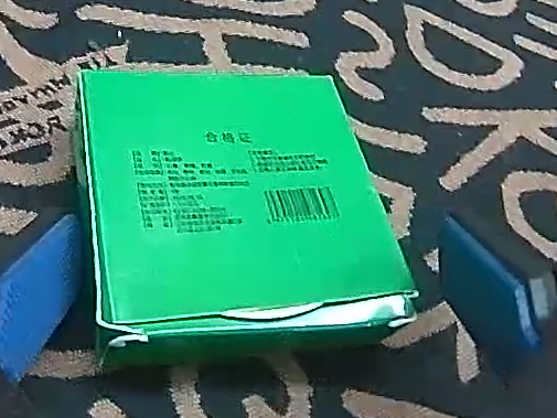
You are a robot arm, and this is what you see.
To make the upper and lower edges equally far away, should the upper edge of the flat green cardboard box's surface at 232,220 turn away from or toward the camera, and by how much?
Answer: turn it toward the camera by 34 degrees
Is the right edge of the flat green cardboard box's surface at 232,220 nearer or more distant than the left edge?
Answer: more distant
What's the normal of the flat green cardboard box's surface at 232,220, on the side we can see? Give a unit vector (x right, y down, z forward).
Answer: x=0.25, y=-0.55, z=-0.79
